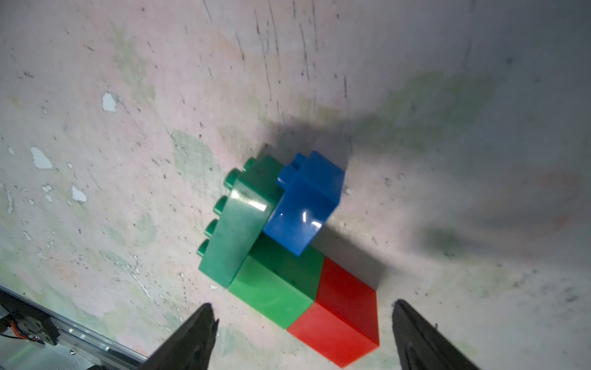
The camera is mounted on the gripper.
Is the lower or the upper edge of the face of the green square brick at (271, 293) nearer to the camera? upper
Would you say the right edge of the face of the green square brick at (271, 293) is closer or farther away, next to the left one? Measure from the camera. closer
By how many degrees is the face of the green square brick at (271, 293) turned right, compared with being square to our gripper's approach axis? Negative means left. -12
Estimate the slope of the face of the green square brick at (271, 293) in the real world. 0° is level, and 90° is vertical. 2°
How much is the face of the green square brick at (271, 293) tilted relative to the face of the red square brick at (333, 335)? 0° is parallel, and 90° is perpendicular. 2°
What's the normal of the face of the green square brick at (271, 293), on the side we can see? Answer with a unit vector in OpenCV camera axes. [-0.22, 0.40, -0.89]
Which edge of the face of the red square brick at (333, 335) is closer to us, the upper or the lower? upper
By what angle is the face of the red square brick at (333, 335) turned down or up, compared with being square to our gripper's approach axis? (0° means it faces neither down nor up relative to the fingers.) 1° up
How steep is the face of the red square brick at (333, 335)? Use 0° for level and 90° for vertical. 1°
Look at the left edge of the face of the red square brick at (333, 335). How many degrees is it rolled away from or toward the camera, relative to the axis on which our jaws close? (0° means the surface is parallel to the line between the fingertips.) 14° away
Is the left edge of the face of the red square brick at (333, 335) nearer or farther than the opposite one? farther
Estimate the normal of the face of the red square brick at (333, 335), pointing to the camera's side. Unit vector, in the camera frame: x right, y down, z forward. [-0.26, 0.39, -0.88]
